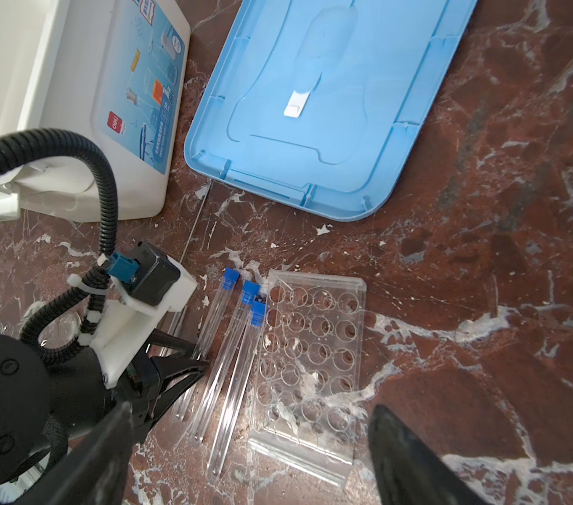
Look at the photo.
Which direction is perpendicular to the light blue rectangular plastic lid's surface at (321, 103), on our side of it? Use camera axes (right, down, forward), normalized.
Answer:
[-0.35, -0.20, -0.92]
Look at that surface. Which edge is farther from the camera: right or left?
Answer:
left
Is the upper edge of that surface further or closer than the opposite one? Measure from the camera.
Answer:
further
